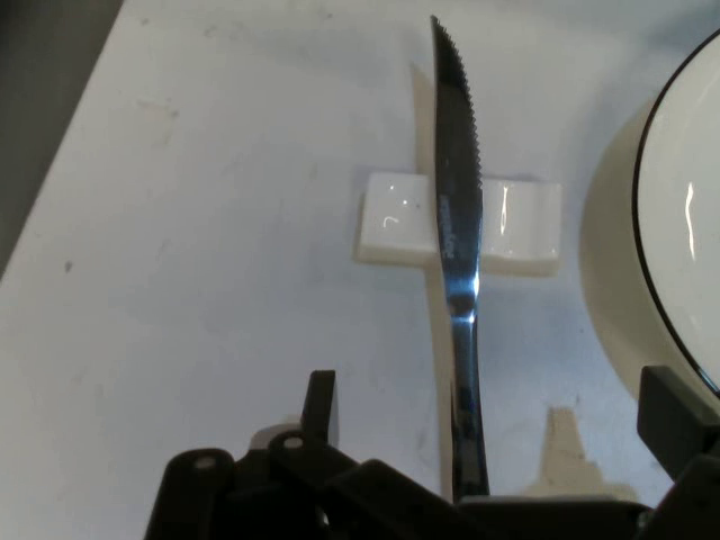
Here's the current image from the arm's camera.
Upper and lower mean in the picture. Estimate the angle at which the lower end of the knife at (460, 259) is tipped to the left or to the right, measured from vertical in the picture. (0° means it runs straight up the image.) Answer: to the right by 2°
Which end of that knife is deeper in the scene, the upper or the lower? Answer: the upper end
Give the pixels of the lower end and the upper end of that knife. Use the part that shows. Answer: (471, 501) and (451, 15)
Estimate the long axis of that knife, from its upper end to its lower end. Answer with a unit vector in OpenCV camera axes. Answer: x=0.01, y=0.98, z=-0.22
